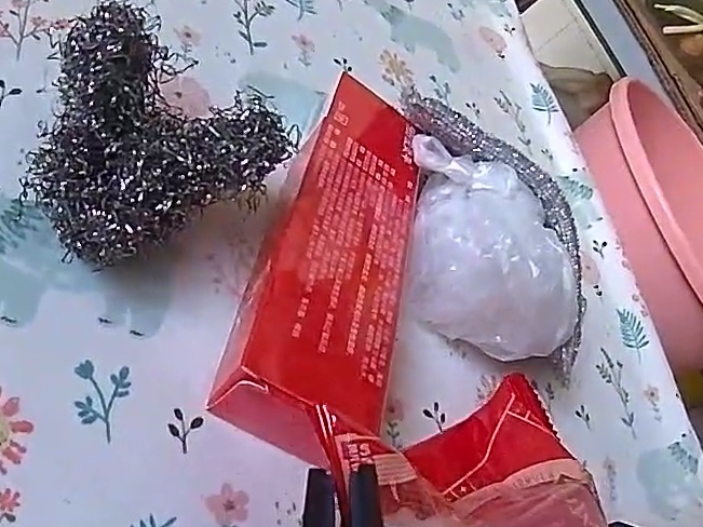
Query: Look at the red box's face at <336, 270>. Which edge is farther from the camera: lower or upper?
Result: The upper edge.
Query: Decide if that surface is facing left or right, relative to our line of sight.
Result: Right.
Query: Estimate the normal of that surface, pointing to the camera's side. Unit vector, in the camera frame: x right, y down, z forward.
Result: [0.60, -0.49, -0.64]
